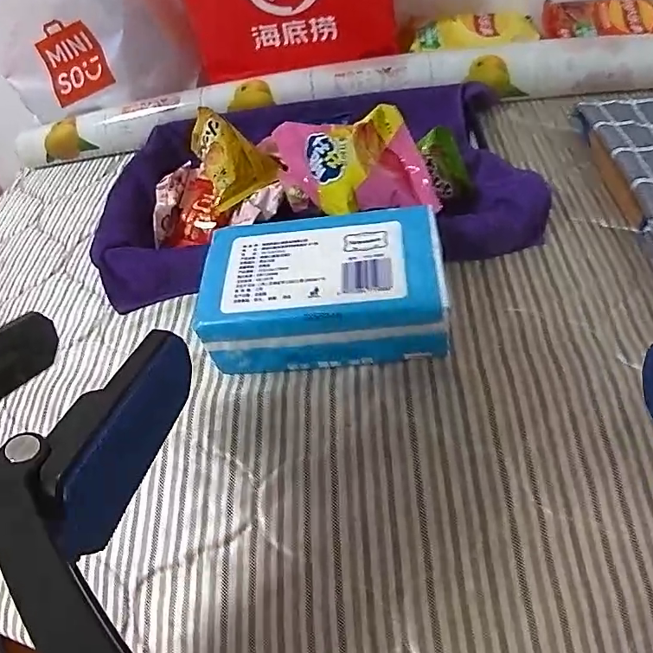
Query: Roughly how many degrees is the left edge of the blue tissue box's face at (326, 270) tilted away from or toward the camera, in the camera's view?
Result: 14° away.
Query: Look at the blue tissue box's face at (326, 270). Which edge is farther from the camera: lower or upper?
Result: Upper.
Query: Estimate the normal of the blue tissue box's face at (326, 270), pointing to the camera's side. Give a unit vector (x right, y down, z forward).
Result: [-0.20, -0.55, -0.81]
